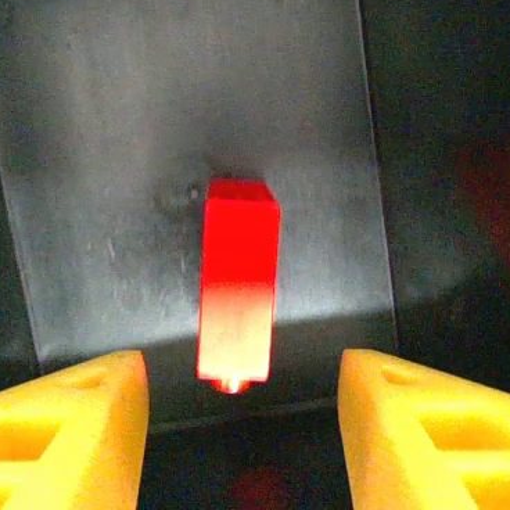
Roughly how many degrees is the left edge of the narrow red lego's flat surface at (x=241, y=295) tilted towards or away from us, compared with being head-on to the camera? 0 degrees
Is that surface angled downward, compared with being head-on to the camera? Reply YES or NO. YES
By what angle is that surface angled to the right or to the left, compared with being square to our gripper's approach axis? 0 degrees
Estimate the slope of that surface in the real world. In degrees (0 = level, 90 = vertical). 3 degrees
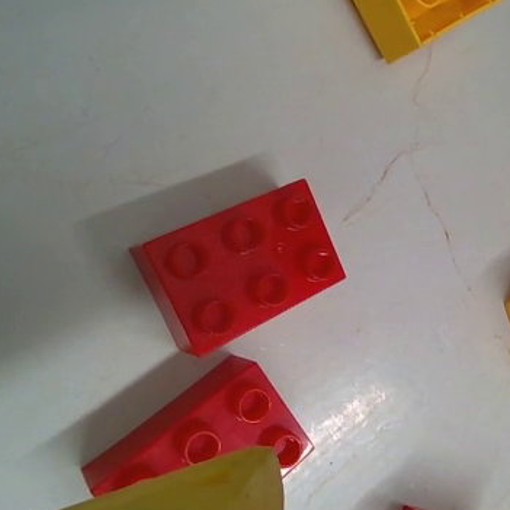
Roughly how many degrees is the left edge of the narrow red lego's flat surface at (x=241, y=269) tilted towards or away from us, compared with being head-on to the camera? 18 degrees towards
